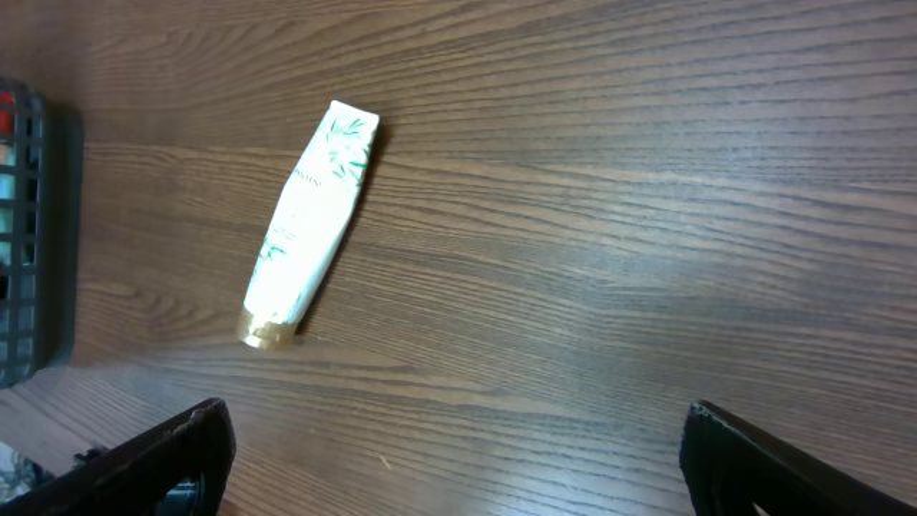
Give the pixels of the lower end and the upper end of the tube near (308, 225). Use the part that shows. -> (256, 347) and (358, 106)
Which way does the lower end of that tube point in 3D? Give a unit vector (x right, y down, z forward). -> [-0.40, 0.92, 0.04]
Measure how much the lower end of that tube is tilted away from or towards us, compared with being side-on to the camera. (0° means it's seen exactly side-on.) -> away by 6°
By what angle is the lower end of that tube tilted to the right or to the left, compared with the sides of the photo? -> left by 23°
